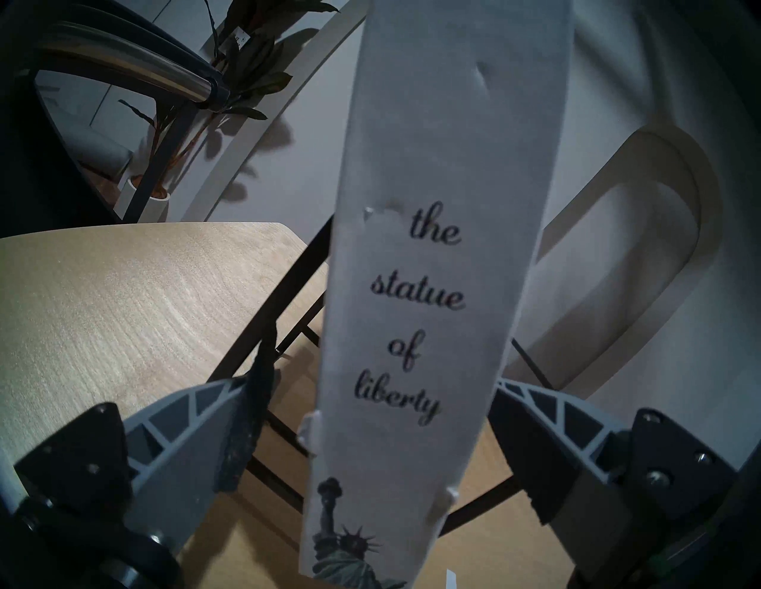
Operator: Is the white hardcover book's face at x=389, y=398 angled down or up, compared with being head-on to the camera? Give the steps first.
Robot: Normal (right, down, forward): (-0.10, 0.20, -0.97)
Result: Down
